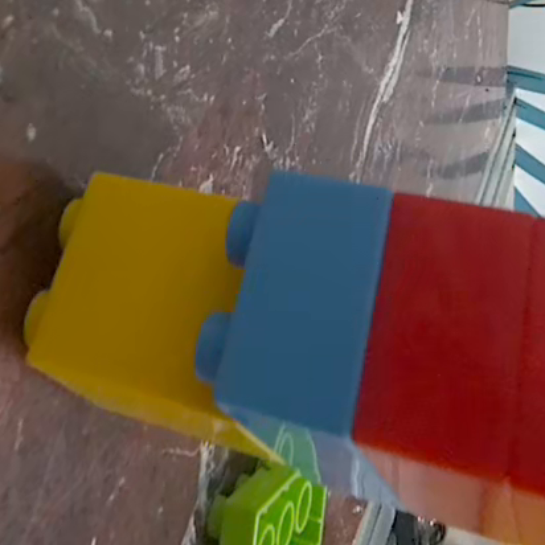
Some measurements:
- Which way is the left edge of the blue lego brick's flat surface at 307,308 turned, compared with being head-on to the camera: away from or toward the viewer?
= away from the viewer
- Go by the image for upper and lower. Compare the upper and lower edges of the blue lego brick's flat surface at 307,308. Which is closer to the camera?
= the lower edge
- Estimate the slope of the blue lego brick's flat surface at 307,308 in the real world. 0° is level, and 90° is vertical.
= 88 degrees
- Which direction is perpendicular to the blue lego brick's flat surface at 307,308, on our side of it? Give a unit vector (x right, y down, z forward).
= (-0.24, -0.27, -0.93)
